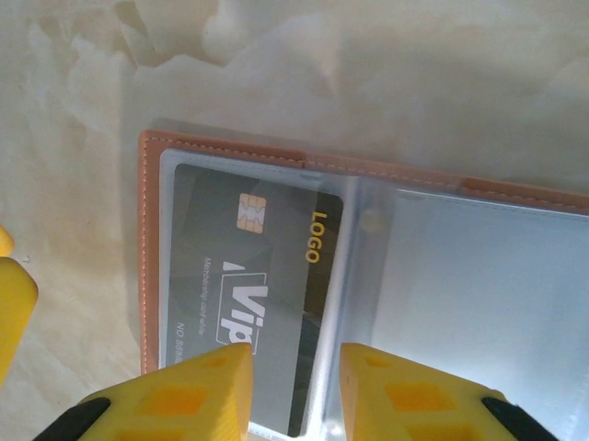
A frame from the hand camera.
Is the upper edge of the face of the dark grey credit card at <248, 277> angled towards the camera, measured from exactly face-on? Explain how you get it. Normal (right, down, forward): [-0.31, 0.23, -0.92]
Result: Yes
